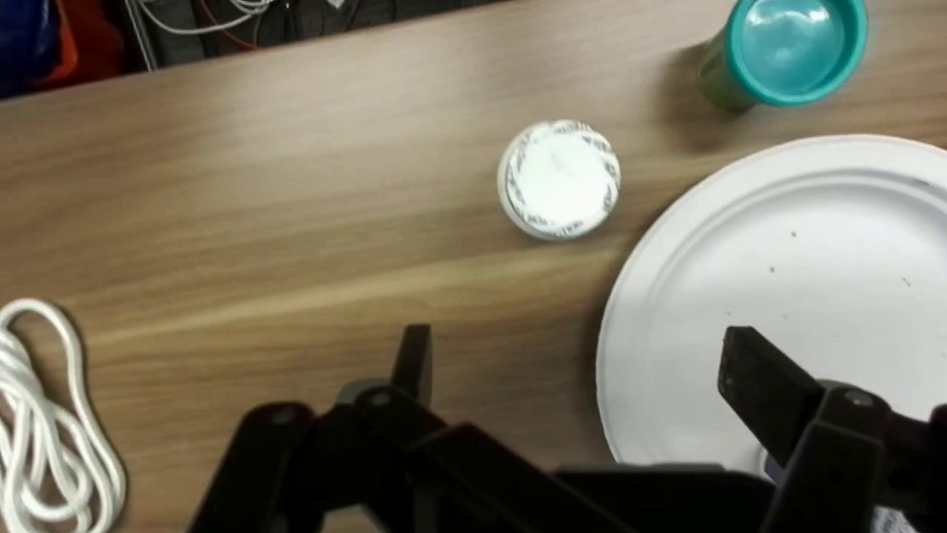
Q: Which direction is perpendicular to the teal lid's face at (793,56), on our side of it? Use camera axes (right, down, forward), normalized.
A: x=-0.03, y=0.13, z=-0.99
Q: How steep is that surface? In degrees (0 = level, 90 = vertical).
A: 1°
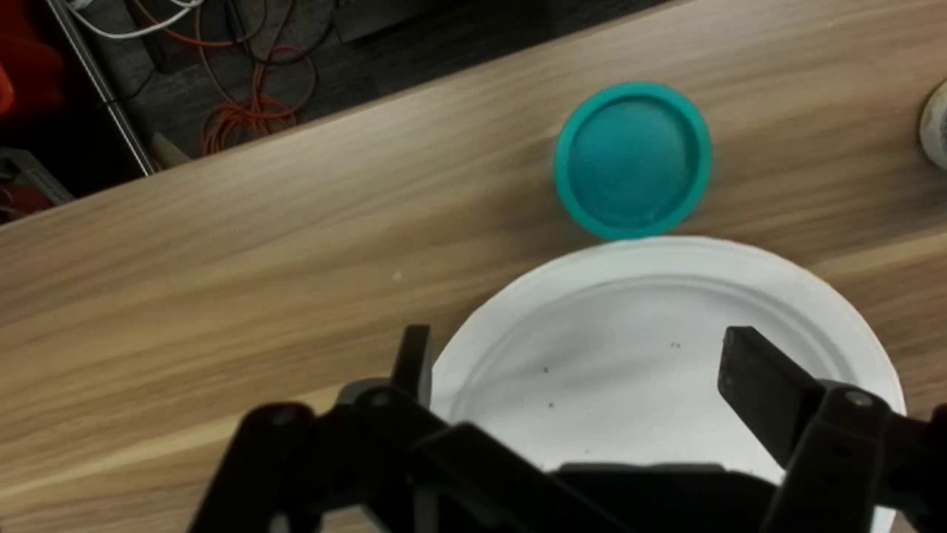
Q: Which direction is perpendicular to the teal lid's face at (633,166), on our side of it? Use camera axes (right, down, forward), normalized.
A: x=-0.07, y=0.26, z=-0.96
